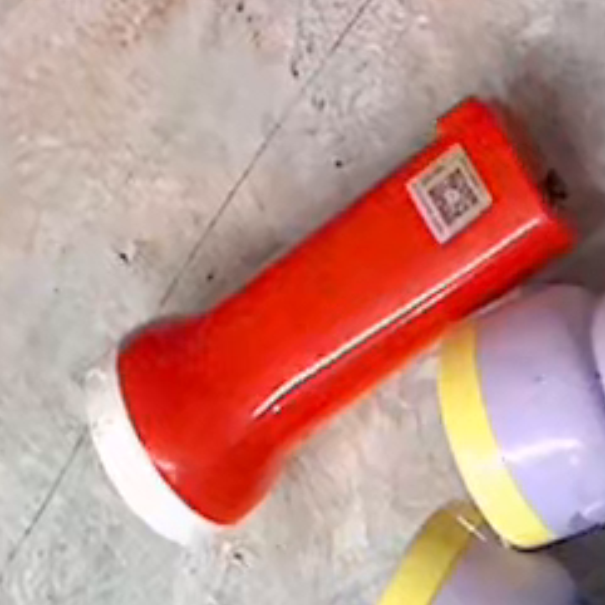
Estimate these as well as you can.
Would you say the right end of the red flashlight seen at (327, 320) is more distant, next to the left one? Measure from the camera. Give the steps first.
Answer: Ends: right (531, 154); left (116, 490)
Axis, left to right (right, down, forward): x=0.77, y=-0.57, z=-0.28
Result: Nope.
